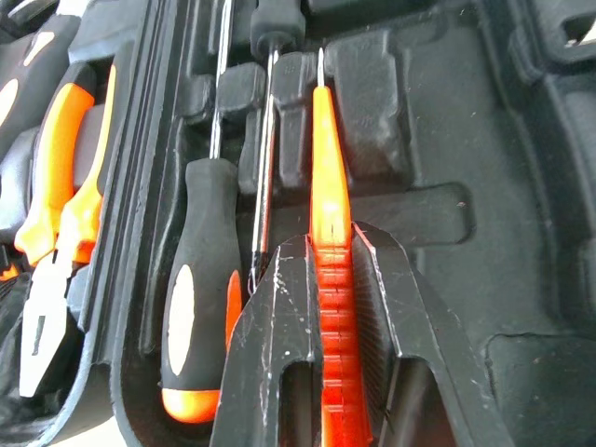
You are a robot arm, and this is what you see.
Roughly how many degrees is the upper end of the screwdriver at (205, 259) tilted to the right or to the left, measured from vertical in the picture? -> 5 deg right
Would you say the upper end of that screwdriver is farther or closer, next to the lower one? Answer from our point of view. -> farther
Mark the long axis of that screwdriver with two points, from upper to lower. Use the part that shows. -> (219, 109) and (190, 423)
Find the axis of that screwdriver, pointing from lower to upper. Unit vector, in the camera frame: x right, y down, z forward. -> x=0.00, y=-0.94, z=0.35
